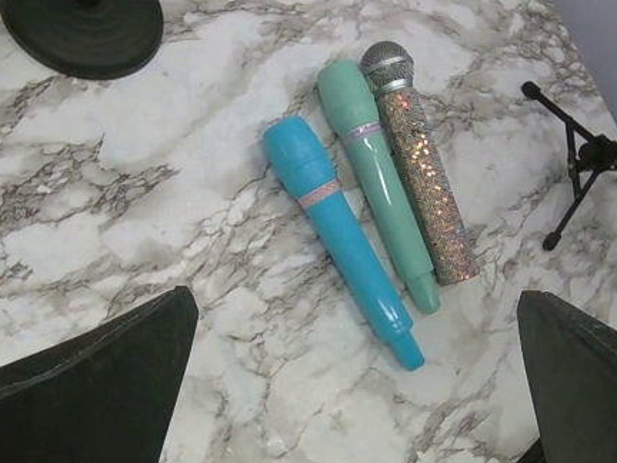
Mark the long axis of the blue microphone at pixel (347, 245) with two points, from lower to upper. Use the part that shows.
(418, 367) and (277, 123)
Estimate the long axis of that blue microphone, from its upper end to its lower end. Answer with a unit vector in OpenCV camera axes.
x=0.50, y=0.86, z=0.08
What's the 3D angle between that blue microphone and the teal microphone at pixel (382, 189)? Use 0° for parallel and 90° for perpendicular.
9 deg
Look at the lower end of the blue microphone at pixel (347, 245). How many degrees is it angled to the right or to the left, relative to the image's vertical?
to the right by 30 deg
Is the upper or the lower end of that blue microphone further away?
the lower end
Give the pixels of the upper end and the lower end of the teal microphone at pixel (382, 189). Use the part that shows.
(331, 64) and (432, 312)
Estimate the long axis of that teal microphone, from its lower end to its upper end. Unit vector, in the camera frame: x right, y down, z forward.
x=-0.38, y=-0.92, z=0.00
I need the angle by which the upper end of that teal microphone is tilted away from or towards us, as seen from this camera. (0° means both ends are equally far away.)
away from us by 1 deg
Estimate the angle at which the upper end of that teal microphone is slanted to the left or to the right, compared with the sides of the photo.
to the left by 22 deg
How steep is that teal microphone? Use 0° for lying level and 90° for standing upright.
4 deg
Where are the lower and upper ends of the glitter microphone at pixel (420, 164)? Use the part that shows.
(463, 280) and (375, 43)
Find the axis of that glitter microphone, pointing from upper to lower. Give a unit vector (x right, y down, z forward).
x=0.34, y=0.94, z=-0.05
